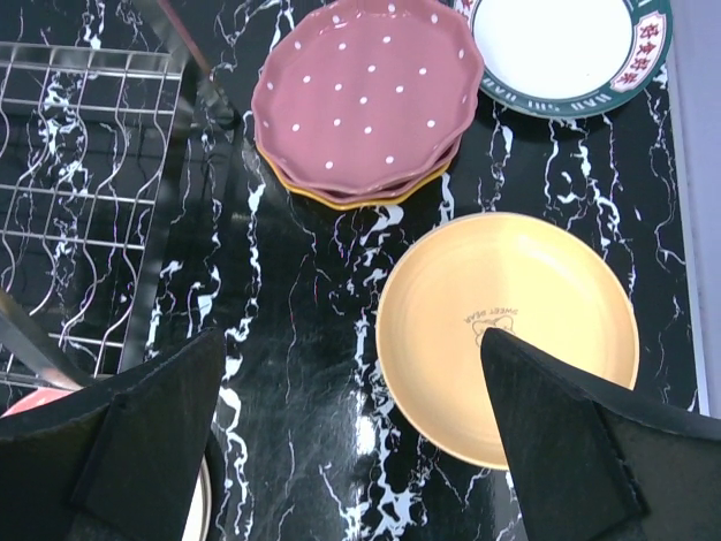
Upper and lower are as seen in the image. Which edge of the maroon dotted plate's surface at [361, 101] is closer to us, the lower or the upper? Lower
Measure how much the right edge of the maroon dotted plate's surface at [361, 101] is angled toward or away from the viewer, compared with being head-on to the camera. Toward by 17 degrees
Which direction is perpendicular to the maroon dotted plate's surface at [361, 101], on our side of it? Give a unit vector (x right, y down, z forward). [-0.24, -0.26, -0.94]
